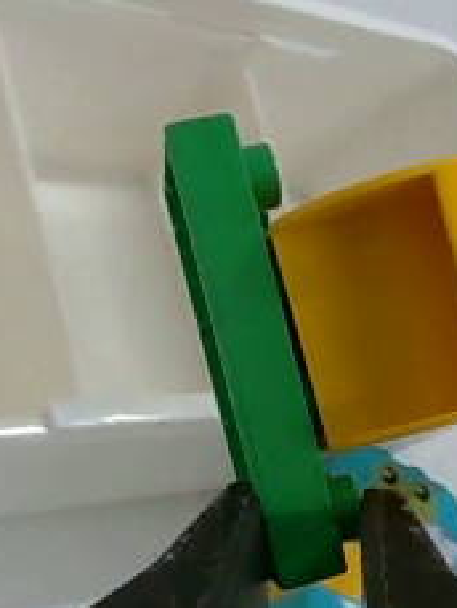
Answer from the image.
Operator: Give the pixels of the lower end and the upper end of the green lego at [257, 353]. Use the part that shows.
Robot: [318, 581] and [194, 118]
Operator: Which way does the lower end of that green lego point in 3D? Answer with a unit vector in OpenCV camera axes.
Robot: (0.25, 0.96, -0.14)
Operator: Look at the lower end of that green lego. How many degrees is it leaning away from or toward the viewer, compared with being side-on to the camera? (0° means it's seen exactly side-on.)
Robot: Toward by 5 deg
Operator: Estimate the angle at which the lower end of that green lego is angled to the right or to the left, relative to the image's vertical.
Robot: Right by 15 deg
